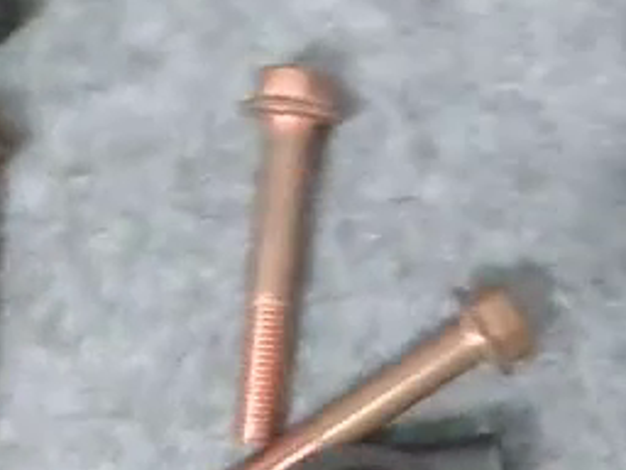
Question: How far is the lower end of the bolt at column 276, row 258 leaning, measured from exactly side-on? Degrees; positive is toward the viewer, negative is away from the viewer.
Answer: 0

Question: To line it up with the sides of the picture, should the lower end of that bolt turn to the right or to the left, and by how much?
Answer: Turn it 7° to the right.

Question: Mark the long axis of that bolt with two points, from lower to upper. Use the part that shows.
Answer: column 254, row 446 and column 299, row 66

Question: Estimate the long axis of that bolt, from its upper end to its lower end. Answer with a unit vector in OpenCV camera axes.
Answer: x=-0.13, y=0.99, z=-0.02

